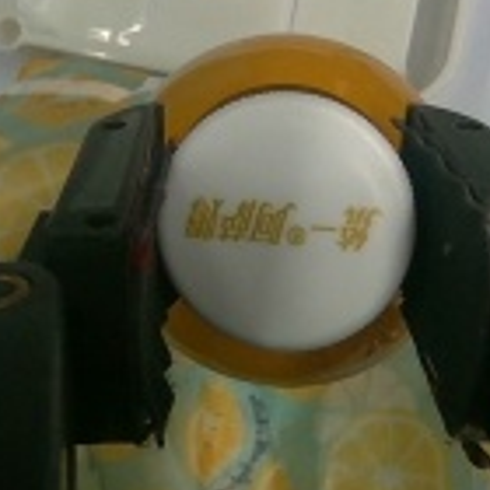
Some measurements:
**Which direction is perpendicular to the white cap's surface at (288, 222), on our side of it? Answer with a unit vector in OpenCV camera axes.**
x=-0.02, y=0.15, z=-0.99

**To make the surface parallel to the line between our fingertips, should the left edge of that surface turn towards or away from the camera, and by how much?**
turn it 4 degrees towards the camera

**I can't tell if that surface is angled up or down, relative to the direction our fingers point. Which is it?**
up

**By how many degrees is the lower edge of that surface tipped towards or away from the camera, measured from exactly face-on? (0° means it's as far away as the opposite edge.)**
7 degrees away

